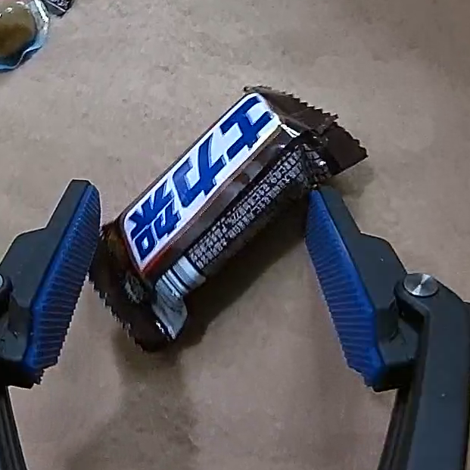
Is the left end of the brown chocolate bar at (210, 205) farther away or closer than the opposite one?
Farther away
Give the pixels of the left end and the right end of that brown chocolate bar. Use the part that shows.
(98, 305) and (318, 99)
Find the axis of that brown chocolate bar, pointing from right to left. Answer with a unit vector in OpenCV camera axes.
x=-0.72, y=0.67, z=0.16
